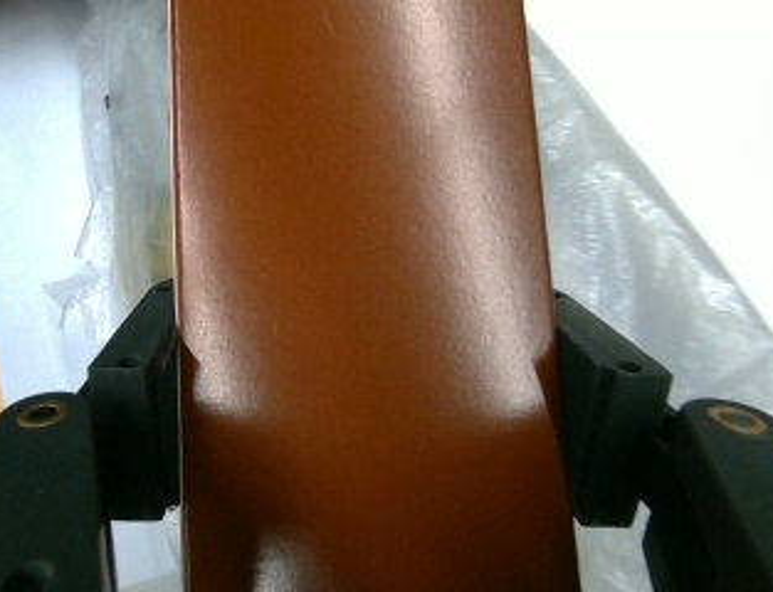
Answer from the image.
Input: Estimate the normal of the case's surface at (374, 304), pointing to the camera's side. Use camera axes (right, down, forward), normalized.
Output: [0.12, -0.10, -0.99]
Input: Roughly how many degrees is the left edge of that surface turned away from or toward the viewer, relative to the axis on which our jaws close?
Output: away by 2 degrees
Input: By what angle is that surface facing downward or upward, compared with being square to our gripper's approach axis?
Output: up by 24 degrees
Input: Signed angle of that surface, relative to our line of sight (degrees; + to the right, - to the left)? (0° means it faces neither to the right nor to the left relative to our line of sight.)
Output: 6
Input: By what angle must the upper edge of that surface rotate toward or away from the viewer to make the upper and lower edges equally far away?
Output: turn it toward the viewer by 5 degrees
